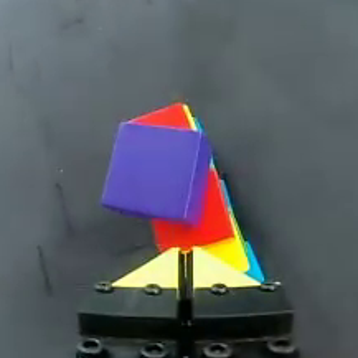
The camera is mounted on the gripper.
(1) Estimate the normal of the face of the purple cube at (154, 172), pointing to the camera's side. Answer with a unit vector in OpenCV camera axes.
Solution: x=-0.16, y=-0.22, z=-0.96
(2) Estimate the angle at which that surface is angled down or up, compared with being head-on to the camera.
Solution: up by 14 degrees
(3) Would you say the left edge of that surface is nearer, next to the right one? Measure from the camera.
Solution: no
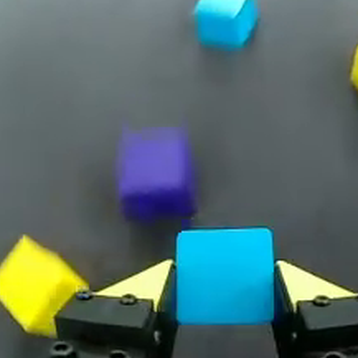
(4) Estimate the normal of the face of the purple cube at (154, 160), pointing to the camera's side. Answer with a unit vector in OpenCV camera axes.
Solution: x=-0.22, y=-0.42, z=-0.88
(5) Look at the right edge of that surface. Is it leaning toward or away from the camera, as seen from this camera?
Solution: toward
